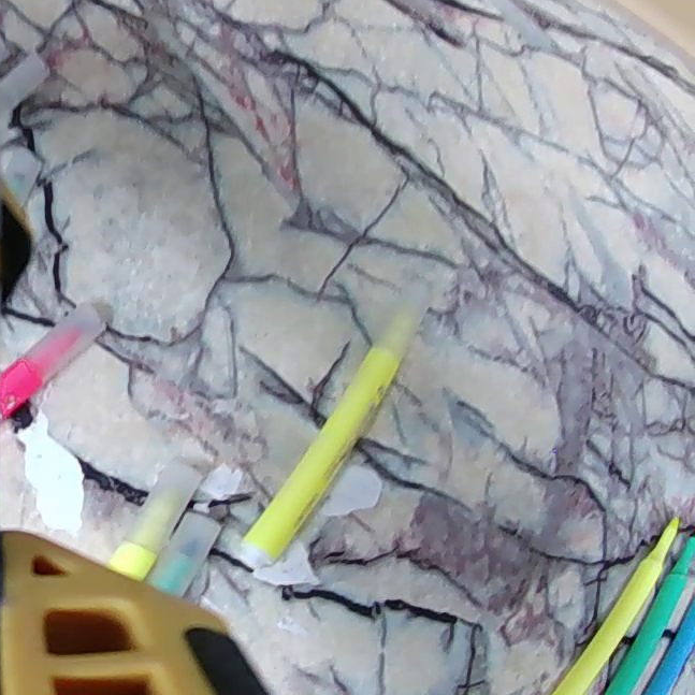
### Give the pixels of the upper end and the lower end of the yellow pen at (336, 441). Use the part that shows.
(411, 310) and (247, 565)

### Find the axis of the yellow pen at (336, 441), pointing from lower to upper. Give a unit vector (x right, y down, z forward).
(0.46, -0.75, 0.47)

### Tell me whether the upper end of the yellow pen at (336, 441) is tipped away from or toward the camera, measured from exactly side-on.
Away.

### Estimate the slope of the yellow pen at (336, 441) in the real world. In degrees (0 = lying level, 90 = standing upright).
2°.

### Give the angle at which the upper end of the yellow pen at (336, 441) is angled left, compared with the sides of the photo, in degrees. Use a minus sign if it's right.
-33

